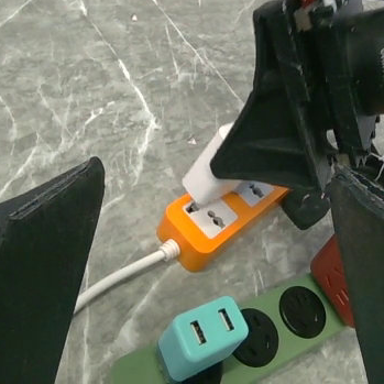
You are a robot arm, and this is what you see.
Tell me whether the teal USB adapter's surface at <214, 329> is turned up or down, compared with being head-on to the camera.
up
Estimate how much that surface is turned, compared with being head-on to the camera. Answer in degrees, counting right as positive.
17
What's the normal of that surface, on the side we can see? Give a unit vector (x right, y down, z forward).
[0.24, -0.57, -0.78]
